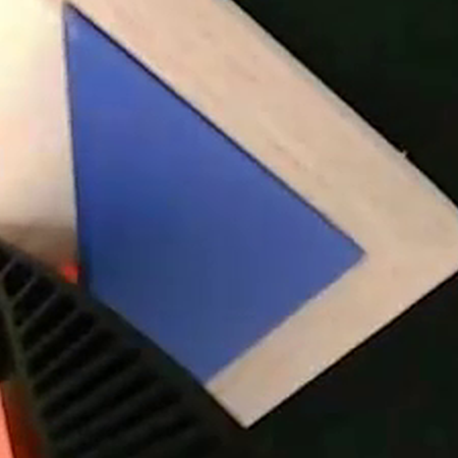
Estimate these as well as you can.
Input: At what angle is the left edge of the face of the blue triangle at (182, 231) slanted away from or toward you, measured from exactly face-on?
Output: toward me by 5 deg
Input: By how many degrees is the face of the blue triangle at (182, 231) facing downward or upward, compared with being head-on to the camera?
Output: downward by 33 deg
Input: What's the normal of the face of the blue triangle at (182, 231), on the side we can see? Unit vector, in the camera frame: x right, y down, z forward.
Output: x=0.11, y=0.55, z=-0.83
